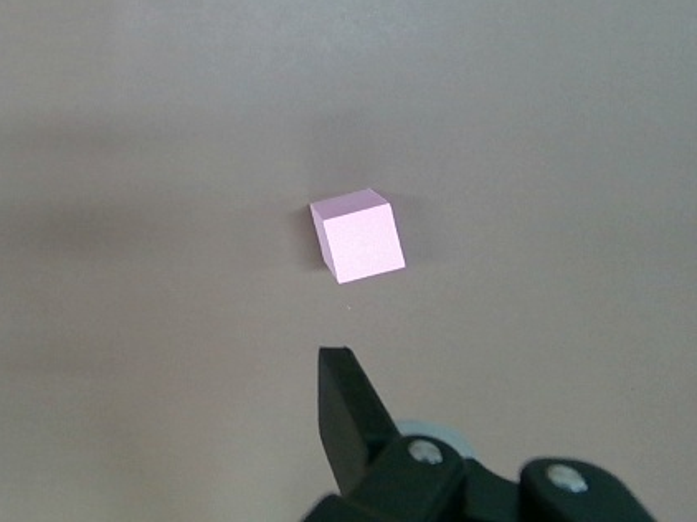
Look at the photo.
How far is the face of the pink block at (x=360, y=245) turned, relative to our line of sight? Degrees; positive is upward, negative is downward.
-21
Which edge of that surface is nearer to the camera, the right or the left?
left
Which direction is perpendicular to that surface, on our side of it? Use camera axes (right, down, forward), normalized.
[0.19, 0.37, -0.91]
